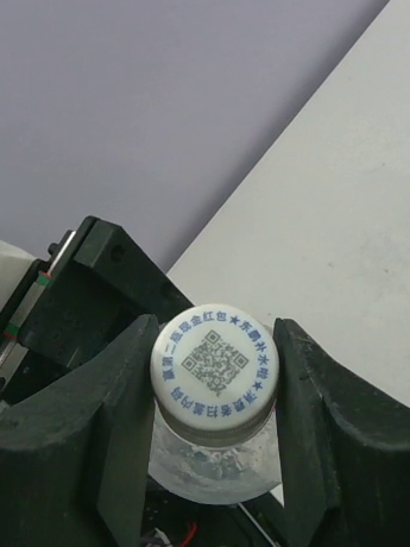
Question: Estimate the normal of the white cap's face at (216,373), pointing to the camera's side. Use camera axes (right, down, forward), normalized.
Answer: [-0.04, -0.46, -0.88]

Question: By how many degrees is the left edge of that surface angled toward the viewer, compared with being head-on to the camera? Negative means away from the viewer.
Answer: -1

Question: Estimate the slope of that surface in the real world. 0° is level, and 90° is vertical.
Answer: 31 deg.

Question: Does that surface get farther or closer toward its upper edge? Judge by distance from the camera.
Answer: Farther.

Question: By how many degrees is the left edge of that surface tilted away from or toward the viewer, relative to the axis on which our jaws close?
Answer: 1 deg away.

